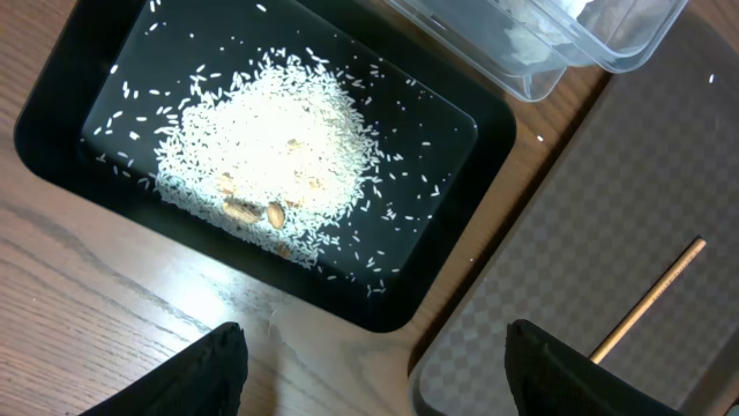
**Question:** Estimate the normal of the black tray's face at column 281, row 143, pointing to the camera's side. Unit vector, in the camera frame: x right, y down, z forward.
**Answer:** x=0.16, y=0.16, z=-0.97

